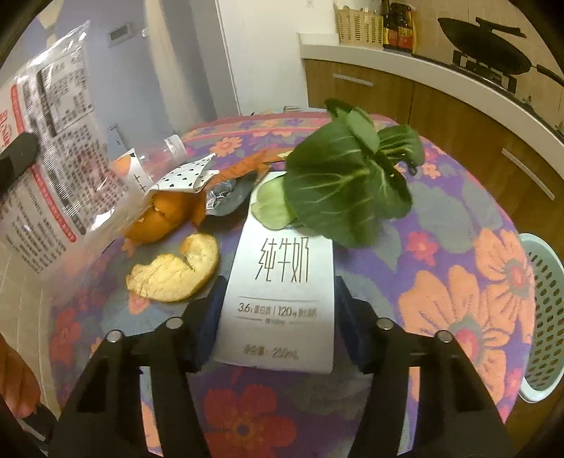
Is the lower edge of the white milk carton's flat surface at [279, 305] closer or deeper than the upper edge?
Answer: Closer.
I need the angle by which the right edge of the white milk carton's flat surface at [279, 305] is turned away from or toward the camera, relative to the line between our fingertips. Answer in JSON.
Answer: {"direction": "toward", "degrees": 5}
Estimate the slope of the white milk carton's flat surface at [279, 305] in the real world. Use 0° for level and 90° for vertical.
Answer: 4°.
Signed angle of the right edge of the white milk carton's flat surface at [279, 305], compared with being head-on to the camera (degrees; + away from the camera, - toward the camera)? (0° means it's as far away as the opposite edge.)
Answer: -5
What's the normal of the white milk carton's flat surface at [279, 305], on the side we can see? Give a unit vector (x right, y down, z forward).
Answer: x=-0.08, y=-0.64, z=-0.77
